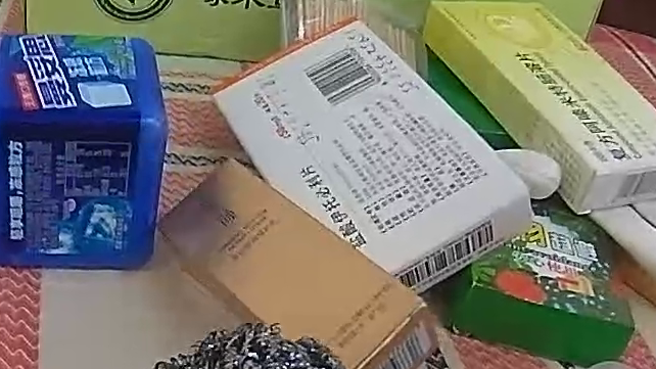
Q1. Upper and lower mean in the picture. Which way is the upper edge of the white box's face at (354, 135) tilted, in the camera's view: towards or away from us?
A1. away

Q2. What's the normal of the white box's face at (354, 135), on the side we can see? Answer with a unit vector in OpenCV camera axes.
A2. (-0.28, -0.72, -0.64)

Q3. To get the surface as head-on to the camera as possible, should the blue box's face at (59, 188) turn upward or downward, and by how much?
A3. turn it up by 36 degrees

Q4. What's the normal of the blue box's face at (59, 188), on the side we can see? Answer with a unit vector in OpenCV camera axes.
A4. (0.26, 0.58, -0.77)

